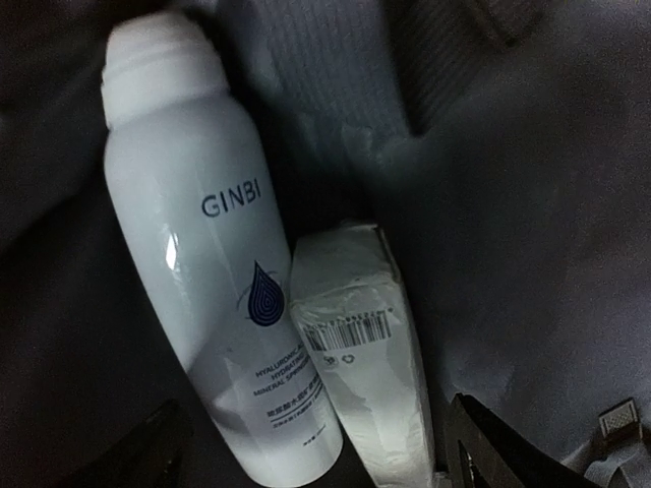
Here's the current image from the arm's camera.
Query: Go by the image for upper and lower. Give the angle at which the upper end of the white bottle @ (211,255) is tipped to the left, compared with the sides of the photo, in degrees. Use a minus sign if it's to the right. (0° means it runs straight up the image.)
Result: 18
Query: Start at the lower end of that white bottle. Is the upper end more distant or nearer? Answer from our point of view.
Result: nearer
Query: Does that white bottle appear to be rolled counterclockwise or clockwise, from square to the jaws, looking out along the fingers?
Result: CCW
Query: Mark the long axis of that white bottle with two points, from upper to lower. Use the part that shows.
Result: (153,15) and (302,485)
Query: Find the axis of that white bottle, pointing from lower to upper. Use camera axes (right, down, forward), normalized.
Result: (-0.21, -0.93, -0.29)
